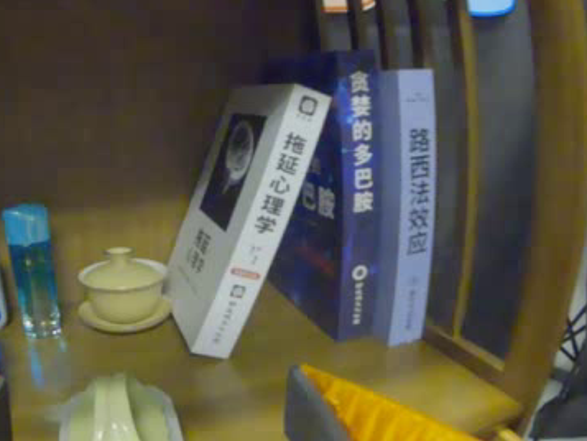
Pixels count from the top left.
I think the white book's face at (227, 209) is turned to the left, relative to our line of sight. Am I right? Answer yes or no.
yes

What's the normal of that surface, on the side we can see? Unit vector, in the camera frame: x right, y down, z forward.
x=-0.85, y=-0.25, z=-0.46

